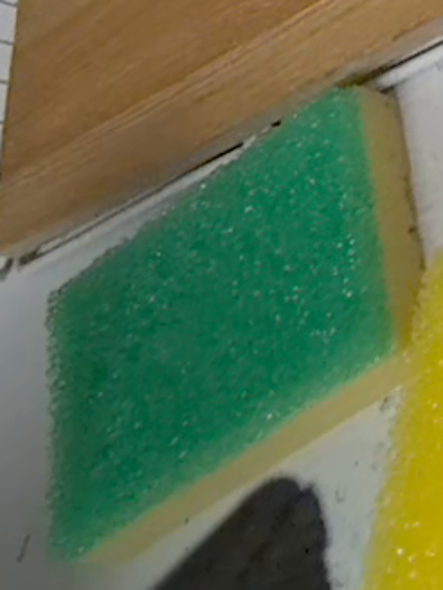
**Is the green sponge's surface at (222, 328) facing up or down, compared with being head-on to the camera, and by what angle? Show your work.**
Normal (right, down, forward): x=-0.80, y=-0.10, z=-0.59
Result: Up by 8 degrees

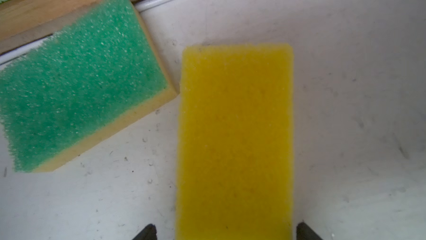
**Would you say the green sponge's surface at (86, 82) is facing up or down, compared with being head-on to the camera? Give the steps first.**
Normal (right, down, forward): x=-0.18, y=-0.14, z=-0.97
Result: Up

